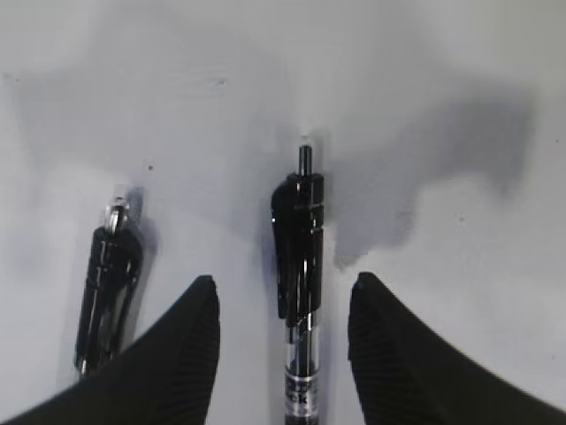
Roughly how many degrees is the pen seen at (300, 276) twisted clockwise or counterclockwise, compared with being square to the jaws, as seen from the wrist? CCW by 1°
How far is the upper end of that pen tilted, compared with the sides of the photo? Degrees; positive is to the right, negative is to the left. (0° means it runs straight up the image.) 0
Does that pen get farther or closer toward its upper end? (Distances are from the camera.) closer
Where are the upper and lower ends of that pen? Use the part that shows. (300, 145) and (300, 424)
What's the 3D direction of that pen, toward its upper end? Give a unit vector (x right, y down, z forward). x=-0.01, y=-0.95, z=-0.32
